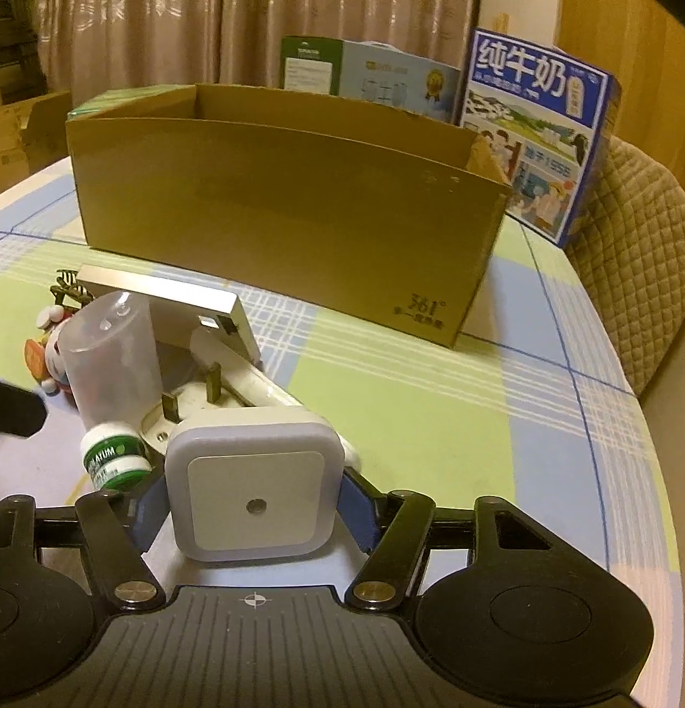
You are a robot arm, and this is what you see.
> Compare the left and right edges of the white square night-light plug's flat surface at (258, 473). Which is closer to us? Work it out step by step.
Normal (right, down, forward): x=0.31, y=0.29, z=-0.90
Result: Left.
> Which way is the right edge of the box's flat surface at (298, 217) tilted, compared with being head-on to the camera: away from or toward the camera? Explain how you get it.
Normal (right, down, forward): x=-0.25, y=0.64, z=-0.72
Result: Toward.
